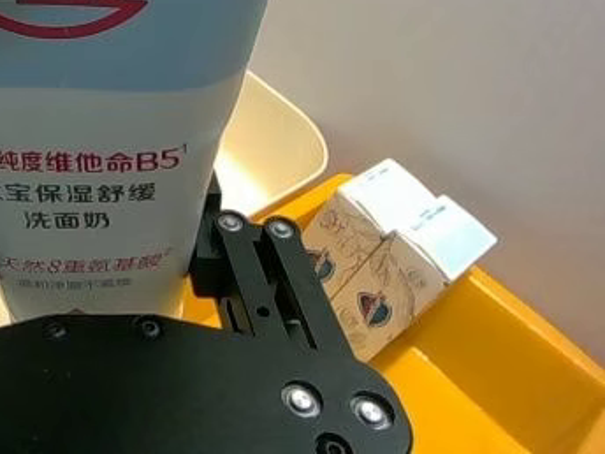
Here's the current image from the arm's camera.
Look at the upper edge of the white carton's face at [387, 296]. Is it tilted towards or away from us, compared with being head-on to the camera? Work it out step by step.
Normal (right, down, forward): x=-0.52, y=0.36, z=-0.77
Result: Towards
